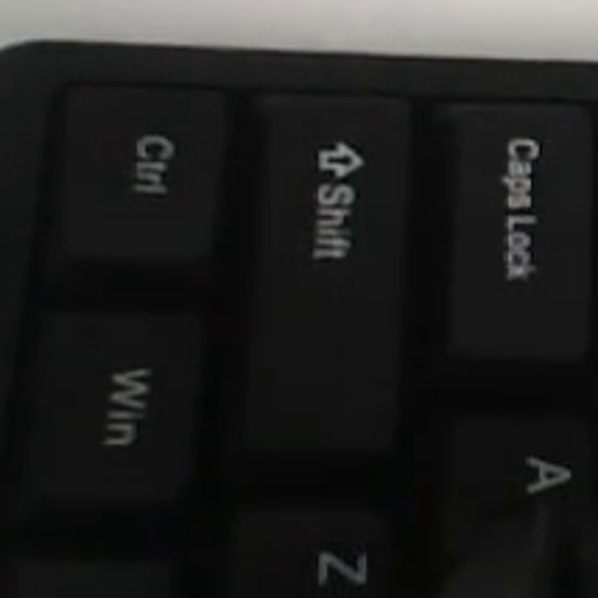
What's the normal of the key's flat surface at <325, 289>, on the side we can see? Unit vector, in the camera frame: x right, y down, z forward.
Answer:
[-0.11, -0.33, -0.94]
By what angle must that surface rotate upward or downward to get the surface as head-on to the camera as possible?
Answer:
turn it downward by 20 degrees
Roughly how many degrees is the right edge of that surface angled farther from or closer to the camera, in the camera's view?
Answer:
closer to the camera by 6 degrees
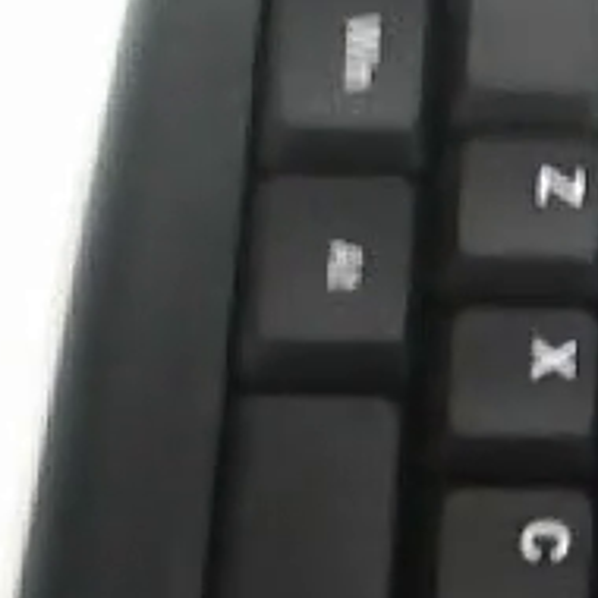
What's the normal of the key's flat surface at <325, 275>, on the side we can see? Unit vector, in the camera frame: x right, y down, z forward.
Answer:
[-0.29, -0.41, -0.86]
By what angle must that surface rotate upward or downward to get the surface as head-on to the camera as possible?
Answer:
turn it downward by 26 degrees
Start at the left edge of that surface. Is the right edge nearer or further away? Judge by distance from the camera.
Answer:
nearer
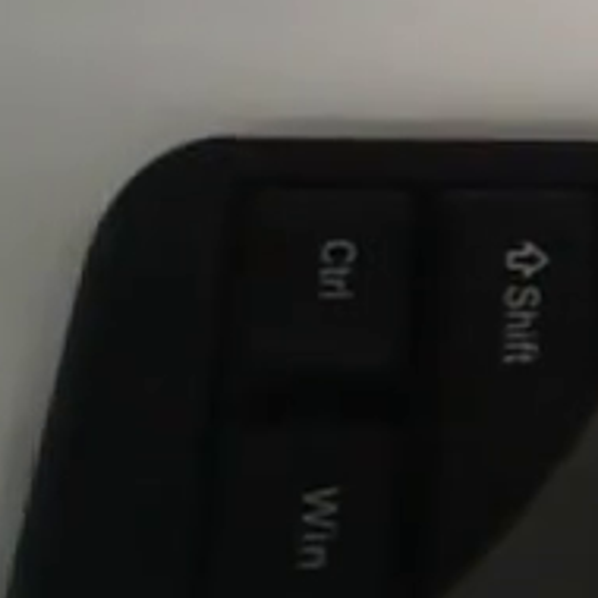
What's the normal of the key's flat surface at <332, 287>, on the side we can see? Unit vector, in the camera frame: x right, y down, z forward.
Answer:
[-0.22, -0.35, -0.91]
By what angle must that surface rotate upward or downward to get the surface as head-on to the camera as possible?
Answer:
turn it downward by 21 degrees
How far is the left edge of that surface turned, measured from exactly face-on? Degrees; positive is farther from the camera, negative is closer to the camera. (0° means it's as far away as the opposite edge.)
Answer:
12
